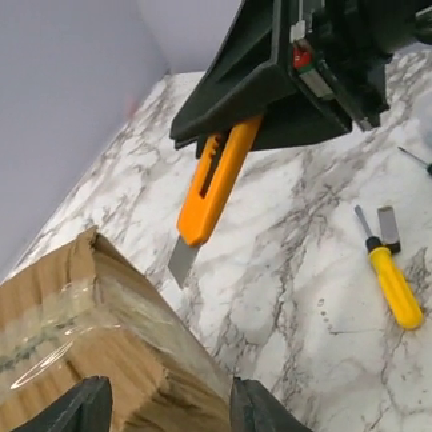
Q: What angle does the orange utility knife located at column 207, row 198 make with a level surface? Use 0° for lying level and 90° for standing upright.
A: 24 degrees
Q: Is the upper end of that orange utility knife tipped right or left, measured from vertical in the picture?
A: right
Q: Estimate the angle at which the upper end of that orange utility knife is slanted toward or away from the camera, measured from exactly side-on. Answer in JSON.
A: {"direction": "away", "degrees": 8}
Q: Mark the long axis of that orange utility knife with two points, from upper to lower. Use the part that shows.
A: column 246, row 109 and column 171, row 281
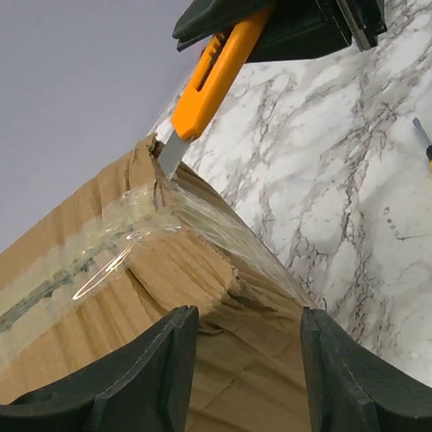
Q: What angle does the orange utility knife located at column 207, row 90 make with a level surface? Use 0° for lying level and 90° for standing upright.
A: 13 degrees
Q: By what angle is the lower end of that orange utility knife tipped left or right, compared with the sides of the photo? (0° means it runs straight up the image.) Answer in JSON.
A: {"direction": "left", "degrees": 30}
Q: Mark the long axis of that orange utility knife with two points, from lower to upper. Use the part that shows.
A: column 159, row 172 and column 260, row 0
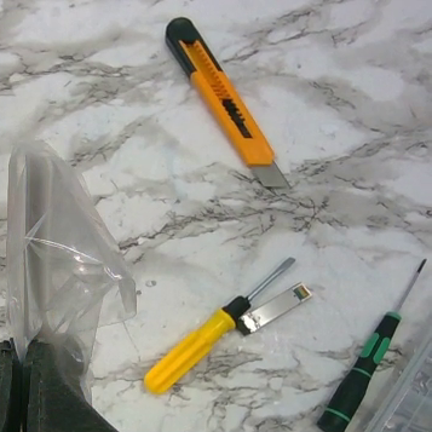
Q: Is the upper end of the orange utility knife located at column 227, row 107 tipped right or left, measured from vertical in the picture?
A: left
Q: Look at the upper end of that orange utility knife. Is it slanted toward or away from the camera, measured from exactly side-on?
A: away
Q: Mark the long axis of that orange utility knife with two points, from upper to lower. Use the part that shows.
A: column 170, row 21 and column 281, row 191
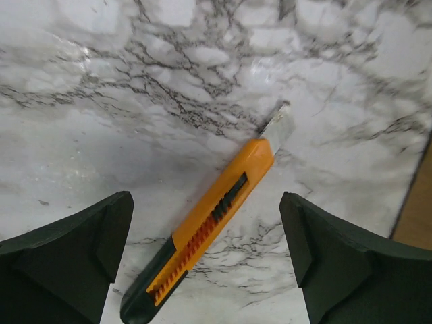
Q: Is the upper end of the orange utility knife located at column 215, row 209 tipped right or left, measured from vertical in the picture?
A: right
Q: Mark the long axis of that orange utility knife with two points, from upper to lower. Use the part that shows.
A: column 295, row 108 and column 124, row 323
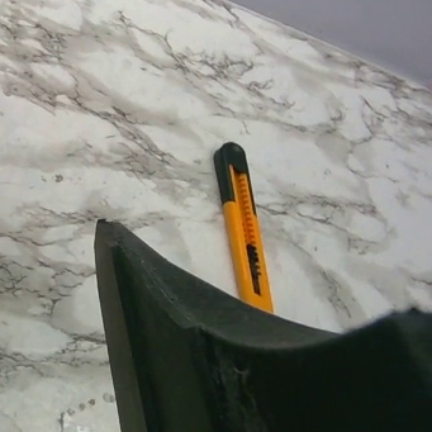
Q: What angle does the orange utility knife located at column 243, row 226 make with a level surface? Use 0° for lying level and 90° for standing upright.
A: 2 degrees
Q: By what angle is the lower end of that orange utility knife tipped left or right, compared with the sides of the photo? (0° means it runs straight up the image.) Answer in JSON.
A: {"direction": "right", "degrees": 10}
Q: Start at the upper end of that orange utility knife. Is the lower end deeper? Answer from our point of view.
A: nope
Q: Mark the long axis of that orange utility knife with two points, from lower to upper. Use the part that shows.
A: column 258, row 313 and column 228, row 143
